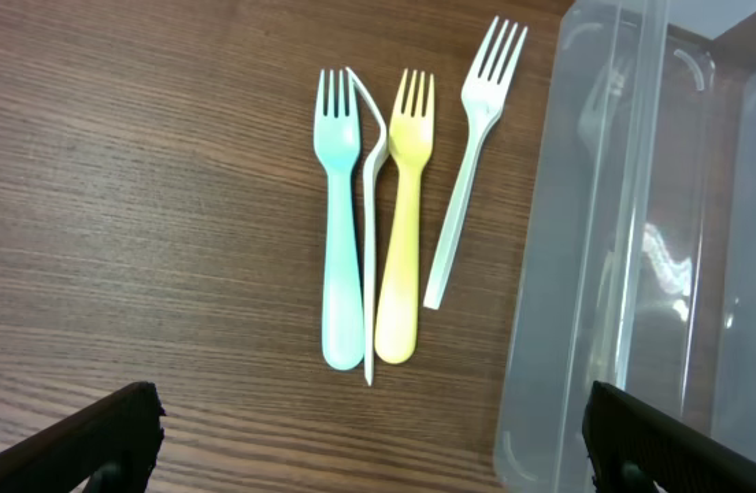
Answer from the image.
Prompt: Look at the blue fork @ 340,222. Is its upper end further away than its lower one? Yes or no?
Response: yes

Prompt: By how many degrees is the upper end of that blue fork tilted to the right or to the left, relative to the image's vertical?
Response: left by 2 degrees

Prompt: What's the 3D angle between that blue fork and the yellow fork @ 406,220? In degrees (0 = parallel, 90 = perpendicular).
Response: 7 degrees

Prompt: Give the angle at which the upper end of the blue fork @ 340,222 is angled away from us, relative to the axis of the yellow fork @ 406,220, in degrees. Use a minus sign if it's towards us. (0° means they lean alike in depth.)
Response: -2

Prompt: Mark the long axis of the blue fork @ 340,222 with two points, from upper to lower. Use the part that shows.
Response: 336,70 and 344,369

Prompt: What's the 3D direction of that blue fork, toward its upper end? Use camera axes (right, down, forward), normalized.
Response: [-0.04, -0.99, 0.11]

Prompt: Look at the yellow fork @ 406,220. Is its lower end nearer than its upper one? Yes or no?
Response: yes

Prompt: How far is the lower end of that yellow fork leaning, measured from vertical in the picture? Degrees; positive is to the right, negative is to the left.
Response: -5

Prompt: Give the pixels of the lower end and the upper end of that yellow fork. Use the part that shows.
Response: 394,363 and 418,71

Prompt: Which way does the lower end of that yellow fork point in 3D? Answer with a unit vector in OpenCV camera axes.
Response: [-0.09, 0.98, -0.15]

